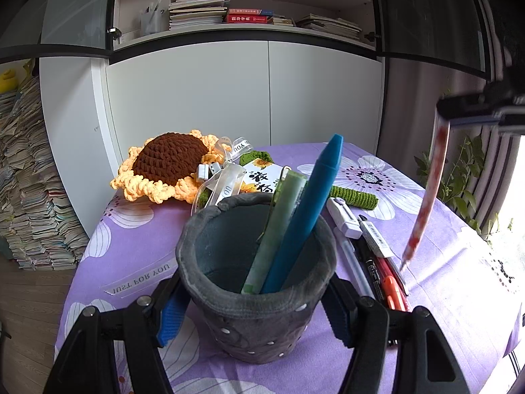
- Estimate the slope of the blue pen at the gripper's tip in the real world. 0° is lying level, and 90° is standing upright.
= 70 deg
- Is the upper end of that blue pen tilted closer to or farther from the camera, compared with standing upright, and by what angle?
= 13 deg farther
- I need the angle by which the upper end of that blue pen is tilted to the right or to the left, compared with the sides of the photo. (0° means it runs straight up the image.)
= 24 deg right
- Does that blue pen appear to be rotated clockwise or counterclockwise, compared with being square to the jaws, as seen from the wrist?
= CW
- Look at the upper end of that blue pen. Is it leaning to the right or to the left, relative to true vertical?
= right
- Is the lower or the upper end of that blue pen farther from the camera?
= lower
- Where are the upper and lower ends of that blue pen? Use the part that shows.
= (x=339, y=135) and (x=266, y=295)
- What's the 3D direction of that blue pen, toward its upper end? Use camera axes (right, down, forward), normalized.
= [0.30, -0.88, -0.37]
